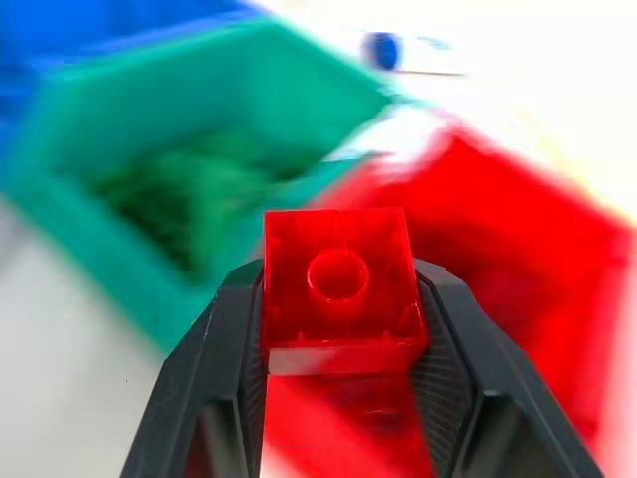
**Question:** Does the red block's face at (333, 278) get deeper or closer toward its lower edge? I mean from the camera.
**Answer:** closer

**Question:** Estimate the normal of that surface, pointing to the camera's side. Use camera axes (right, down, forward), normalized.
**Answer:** x=-0.02, y=-0.38, z=-0.92

